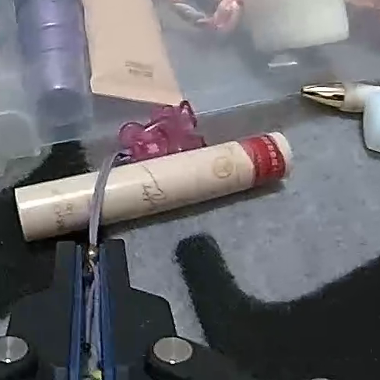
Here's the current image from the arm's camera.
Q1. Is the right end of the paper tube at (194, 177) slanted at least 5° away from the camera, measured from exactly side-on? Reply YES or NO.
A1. YES

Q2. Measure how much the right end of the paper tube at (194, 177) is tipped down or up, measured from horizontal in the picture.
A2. 14° up.

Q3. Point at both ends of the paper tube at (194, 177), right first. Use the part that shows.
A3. (291, 152) and (95, 199)

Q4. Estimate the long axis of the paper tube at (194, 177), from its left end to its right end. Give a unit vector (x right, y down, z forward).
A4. [0.92, -0.22, 0.31]

